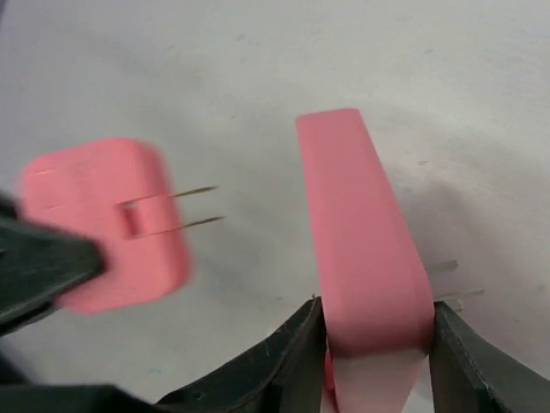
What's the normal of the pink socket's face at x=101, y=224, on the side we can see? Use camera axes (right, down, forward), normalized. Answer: (-0.29, 0.00, -0.96)
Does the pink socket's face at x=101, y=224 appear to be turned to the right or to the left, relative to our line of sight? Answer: To the left
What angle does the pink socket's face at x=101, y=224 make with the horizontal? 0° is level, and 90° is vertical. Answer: 24°
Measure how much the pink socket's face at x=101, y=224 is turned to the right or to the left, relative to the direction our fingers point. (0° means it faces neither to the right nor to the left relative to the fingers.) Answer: To the left by 5°
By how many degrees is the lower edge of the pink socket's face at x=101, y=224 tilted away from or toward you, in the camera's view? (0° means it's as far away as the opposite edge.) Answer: Away from me by 4°
